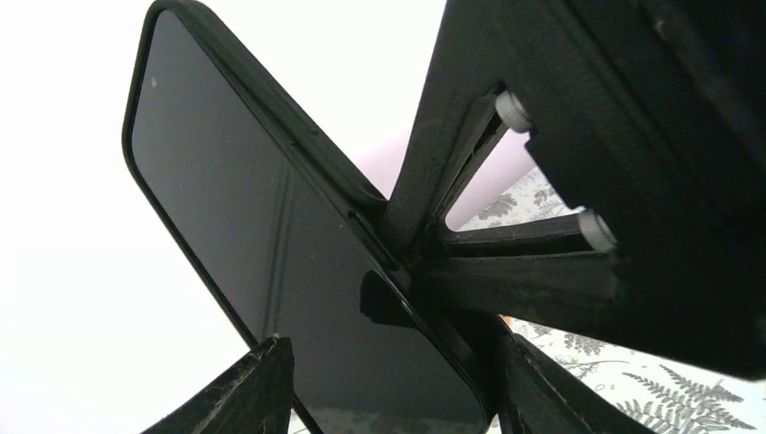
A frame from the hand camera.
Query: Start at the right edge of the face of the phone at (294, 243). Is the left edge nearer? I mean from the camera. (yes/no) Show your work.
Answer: Normal (right, down, forward): (-0.56, 0.27, -0.78)
Result: No
